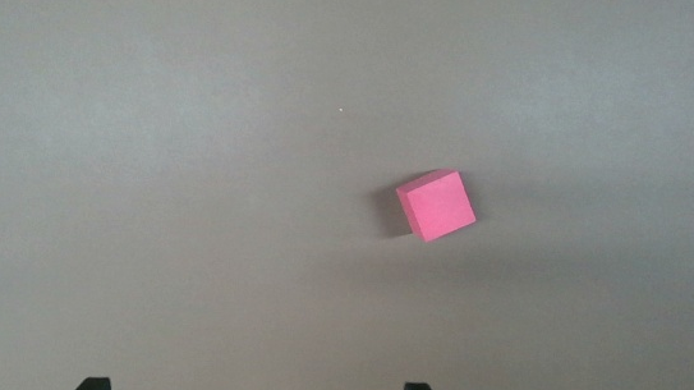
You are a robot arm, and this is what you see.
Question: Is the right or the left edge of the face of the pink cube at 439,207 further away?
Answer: The right edge

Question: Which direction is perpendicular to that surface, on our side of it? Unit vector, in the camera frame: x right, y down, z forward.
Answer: (0.09, 0.10, -0.99)

